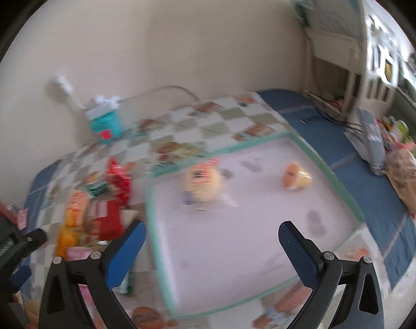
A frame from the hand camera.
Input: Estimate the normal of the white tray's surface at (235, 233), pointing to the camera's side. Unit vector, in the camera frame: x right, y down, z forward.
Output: x=-0.14, y=-0.68, z=-0.72
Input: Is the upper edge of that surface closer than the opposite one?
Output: no
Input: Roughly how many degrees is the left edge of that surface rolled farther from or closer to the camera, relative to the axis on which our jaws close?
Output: farther by 8°
